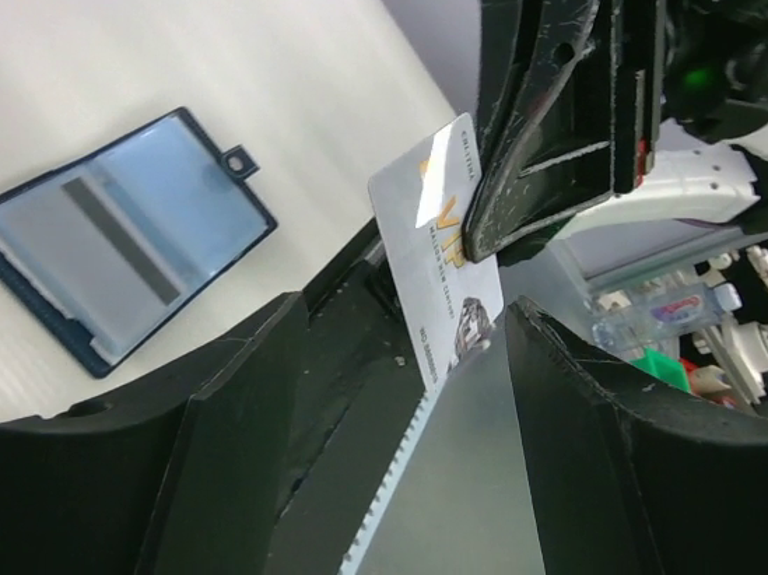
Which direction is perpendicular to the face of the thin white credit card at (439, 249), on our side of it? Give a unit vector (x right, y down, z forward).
[0.74, 0.20, -0.64]
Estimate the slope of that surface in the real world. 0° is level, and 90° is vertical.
31°
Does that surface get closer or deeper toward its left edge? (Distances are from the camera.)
Closer
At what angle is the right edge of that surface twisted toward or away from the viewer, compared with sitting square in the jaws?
Away from the viewer by 51°
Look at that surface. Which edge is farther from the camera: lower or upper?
The lower edge
